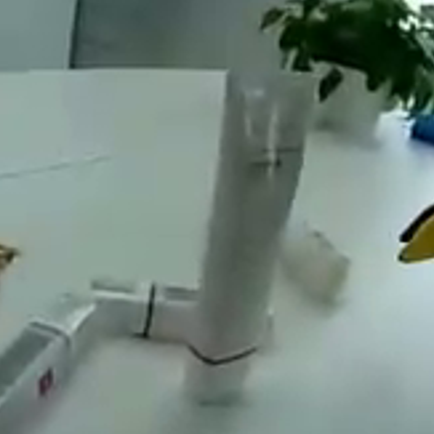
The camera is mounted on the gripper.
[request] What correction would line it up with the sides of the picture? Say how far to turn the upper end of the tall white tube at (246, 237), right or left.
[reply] Turn it 11° left
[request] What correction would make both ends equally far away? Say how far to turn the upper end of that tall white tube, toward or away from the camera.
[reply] Turn it 24° away from the camera
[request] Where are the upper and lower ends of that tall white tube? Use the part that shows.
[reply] (276, 70) and (211, 403)
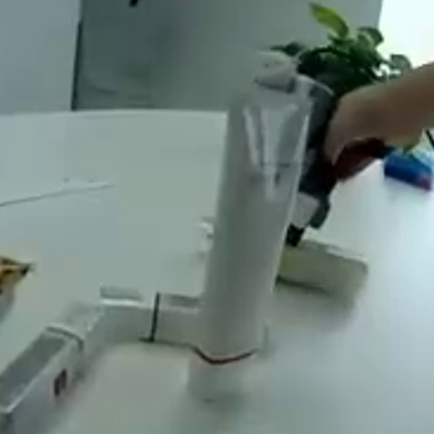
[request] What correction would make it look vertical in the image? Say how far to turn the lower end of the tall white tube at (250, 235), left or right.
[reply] Turn it 11° right
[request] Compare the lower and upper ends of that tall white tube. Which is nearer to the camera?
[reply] Upper
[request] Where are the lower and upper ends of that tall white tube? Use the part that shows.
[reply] (214, 401) and (278, 69)
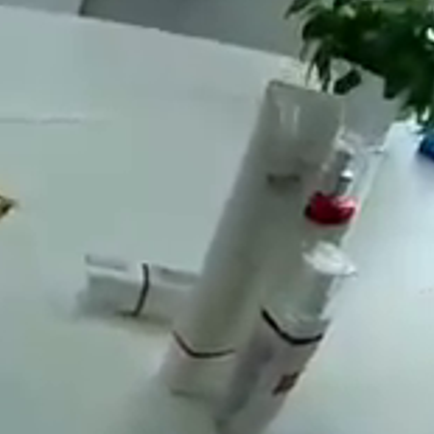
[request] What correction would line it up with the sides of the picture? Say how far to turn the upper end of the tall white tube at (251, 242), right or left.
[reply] Turn it 24° left
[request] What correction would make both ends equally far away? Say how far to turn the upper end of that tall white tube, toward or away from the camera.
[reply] Turn it 25° away from the camera
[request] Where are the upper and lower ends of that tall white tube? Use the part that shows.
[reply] (316, 88) and (180, 393)
